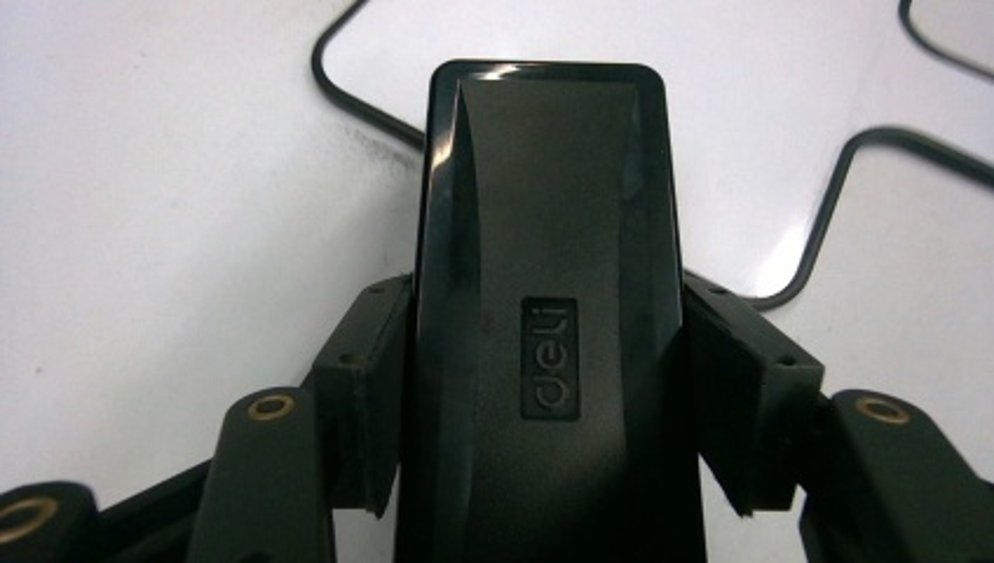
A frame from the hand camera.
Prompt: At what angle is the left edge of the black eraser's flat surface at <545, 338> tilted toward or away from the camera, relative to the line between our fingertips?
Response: Toward the camera by 1°.

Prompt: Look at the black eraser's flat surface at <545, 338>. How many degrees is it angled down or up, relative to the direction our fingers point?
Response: Up by 35°.

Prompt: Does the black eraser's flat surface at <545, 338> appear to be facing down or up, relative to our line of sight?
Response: Up.

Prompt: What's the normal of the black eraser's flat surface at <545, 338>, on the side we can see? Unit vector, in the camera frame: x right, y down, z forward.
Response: x=0.02, y=-0.29, z=-0.96

